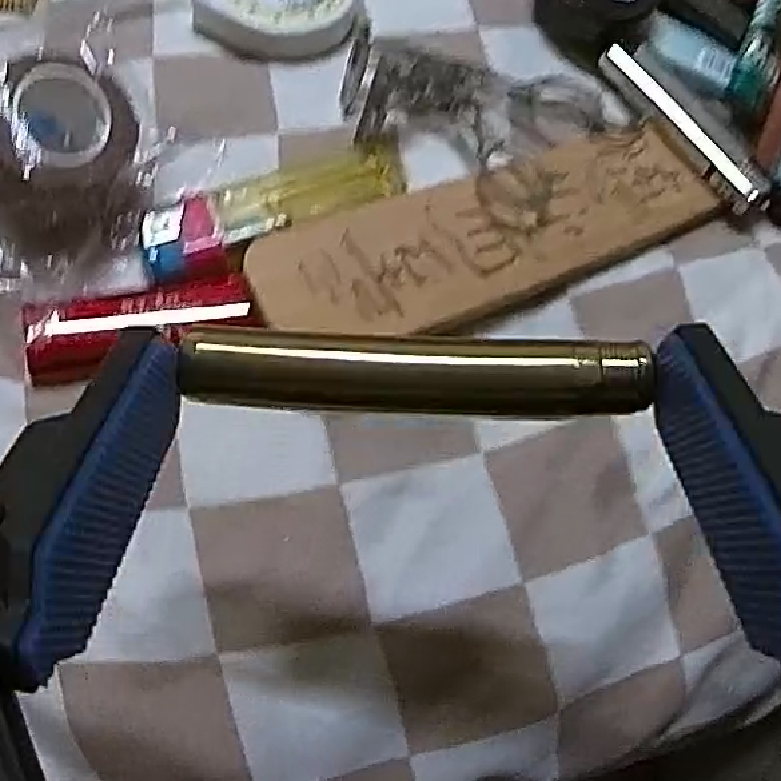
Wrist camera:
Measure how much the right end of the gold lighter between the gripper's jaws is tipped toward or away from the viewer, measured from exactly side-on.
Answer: 0 degrees
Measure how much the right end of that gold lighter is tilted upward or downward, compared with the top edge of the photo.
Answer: Downward by 2 degrees
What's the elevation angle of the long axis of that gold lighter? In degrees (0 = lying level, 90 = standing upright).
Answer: 10 degrees
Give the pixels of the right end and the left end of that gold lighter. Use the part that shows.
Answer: <658, 379> and <173, 362>
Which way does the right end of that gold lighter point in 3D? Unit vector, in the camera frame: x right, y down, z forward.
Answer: [1.00, 0.04, -0.03]
